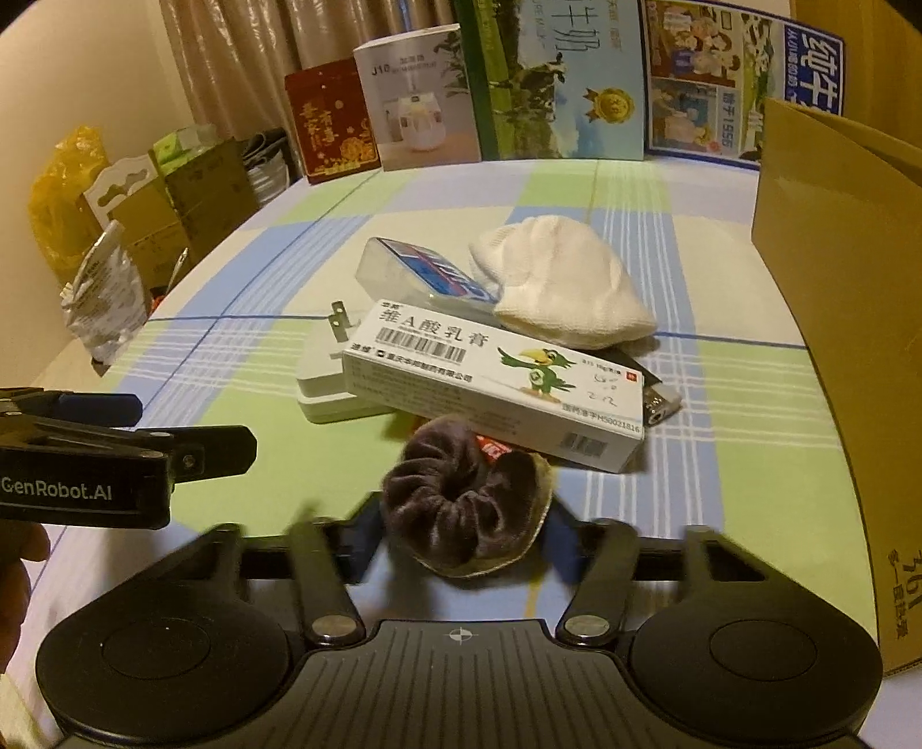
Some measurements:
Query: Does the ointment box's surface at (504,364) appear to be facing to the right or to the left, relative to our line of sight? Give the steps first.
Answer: Normal (right, down, forward): x=0.10, y=-0.68, z=-0.73
Result: right
